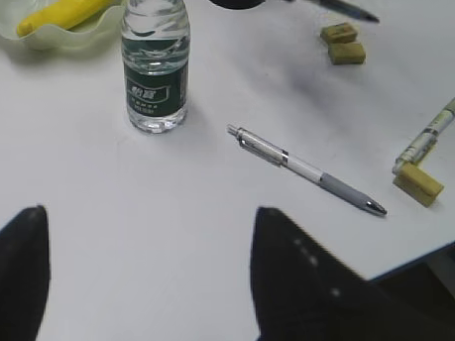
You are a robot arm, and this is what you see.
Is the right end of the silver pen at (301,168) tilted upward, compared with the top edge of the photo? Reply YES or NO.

NO

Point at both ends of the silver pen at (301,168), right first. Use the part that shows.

(386,213) and (226,129)

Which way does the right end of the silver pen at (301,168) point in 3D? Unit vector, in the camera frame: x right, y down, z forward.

(0.84, 0.48, -0.25)

